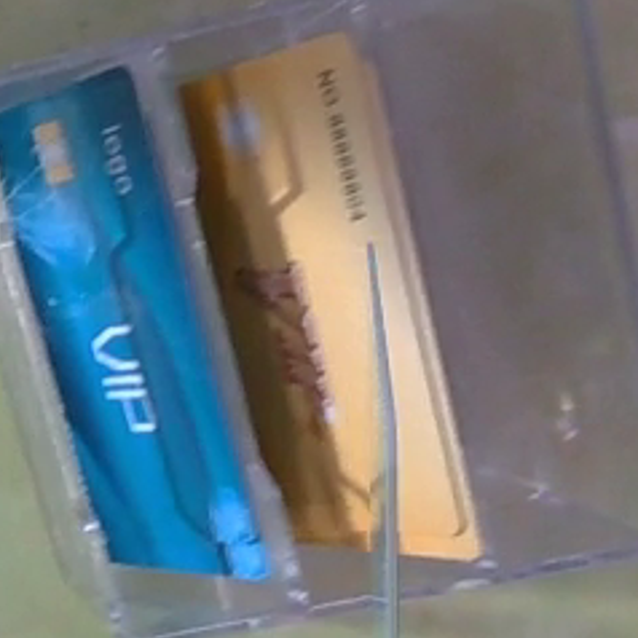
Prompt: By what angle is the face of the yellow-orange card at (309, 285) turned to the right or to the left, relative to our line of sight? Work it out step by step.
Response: Normal (right, down, forward): [-0.60, 0.26, -0.75]
Result: 39 degrees to the left.

